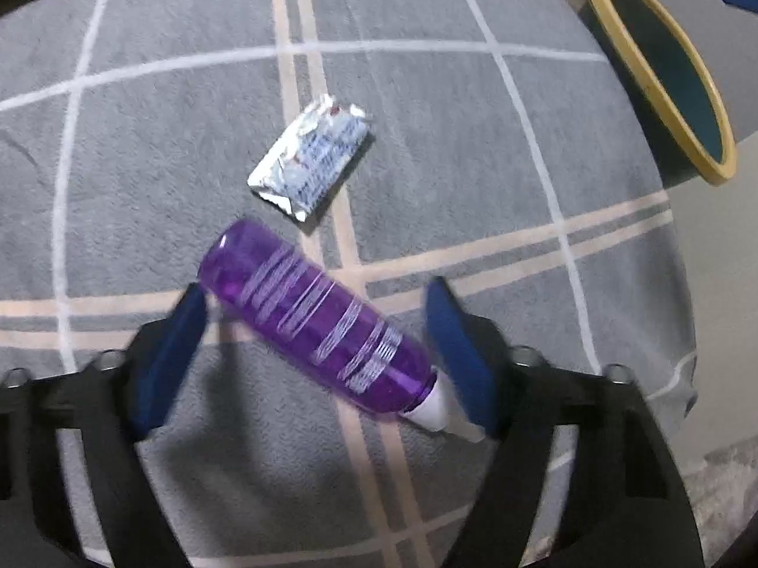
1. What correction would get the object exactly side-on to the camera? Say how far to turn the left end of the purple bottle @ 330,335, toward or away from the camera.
turn it 9 deg away from the camera
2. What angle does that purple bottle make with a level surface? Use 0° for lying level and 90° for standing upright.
0 deg
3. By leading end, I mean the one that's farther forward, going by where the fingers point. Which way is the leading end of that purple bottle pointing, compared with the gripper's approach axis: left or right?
left
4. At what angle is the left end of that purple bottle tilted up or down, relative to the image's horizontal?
36 deg up
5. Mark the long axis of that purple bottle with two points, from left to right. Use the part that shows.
215,242 and 452,416
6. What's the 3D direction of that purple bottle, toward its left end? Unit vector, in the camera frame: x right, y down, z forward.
[-0.79, -0.60, -0.16]
